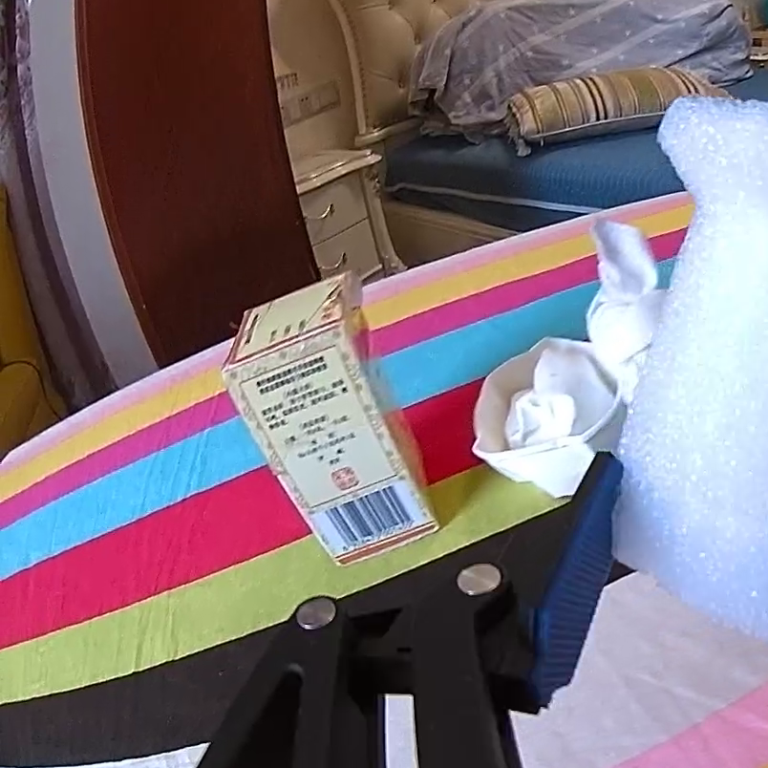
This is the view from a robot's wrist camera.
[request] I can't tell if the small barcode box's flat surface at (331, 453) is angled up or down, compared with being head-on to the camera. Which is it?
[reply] Down.
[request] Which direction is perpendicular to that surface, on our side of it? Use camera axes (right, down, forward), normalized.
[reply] (0.04, 0.49, -0.87)
